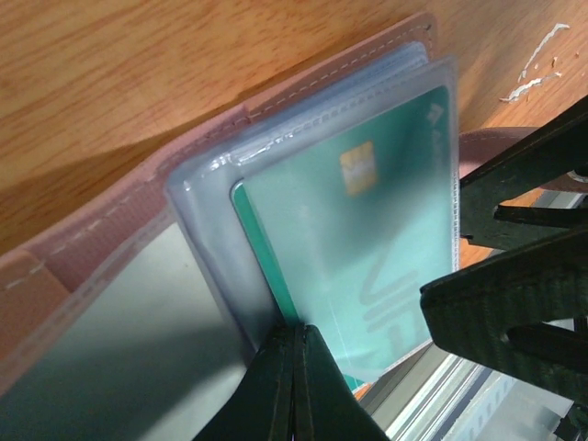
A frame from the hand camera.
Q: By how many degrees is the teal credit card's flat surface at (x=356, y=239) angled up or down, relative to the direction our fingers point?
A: down by 2°
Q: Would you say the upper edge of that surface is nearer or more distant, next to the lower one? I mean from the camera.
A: nearer
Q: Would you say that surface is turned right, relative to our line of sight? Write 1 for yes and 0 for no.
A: 1
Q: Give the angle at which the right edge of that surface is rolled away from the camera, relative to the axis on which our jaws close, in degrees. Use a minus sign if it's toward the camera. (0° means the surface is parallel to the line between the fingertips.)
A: 26
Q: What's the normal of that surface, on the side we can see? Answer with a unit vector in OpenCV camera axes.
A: [0.43, 0.43, -0.79]
